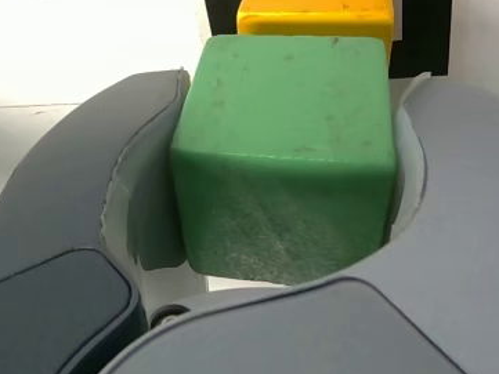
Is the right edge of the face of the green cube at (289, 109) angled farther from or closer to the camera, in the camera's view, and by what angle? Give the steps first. Normal (right, down, forward): [-0.06, -0.59, -0.80]
Result: 1 degree closer to the camera
